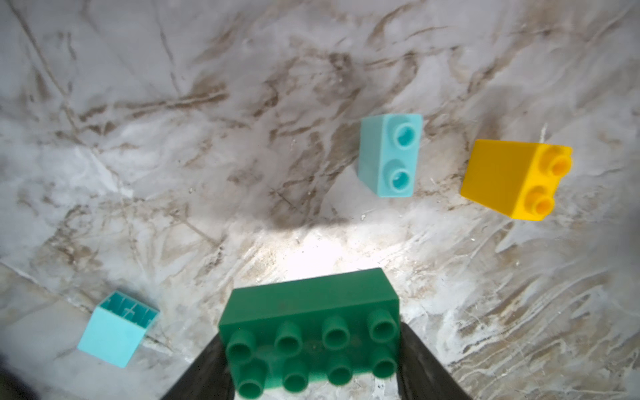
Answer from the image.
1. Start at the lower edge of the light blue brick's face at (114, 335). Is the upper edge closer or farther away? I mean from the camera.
closer
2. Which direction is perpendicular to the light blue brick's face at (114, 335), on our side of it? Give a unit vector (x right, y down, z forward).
[0.03, 0.29, -0.96]
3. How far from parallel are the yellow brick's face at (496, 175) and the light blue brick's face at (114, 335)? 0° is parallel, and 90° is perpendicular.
88 deg
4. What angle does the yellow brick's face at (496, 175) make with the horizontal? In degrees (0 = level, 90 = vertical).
89 deg
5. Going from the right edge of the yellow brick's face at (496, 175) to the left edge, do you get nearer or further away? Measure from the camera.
further away
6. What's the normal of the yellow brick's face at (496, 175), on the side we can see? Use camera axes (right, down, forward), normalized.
[-0.99, -0.05, -0.09]
